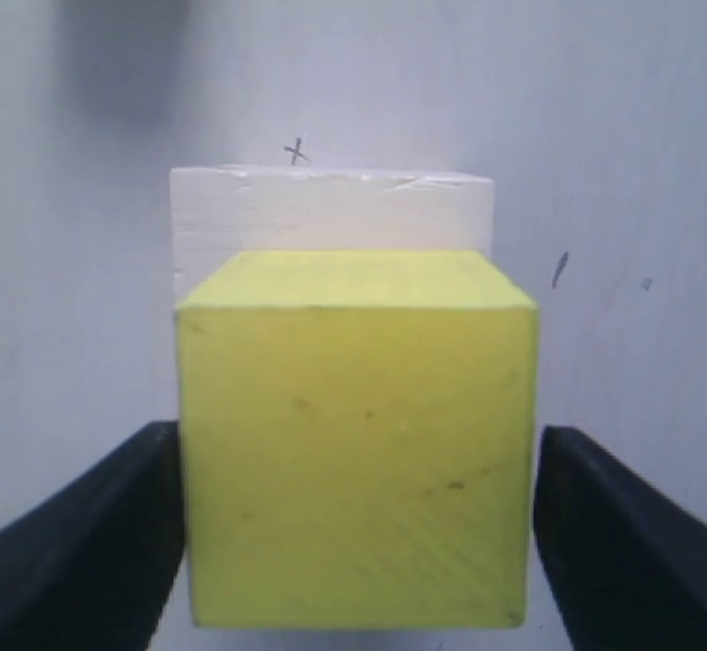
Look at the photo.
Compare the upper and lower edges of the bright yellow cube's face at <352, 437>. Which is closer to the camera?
Upper.

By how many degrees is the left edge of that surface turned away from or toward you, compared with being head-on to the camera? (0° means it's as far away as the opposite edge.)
Toward by 1 degree.

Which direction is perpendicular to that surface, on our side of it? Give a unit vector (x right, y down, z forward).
(0.01, 0.24, -0.97)

